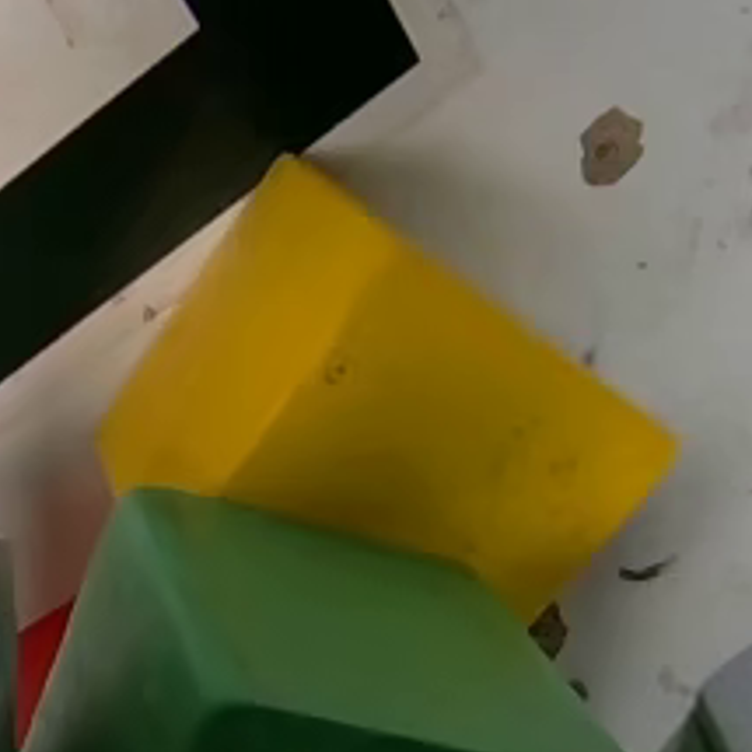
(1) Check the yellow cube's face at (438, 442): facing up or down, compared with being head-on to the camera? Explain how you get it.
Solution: Normal (right, down, forward): (0.33, 0.31, -0.89)
Result: Down
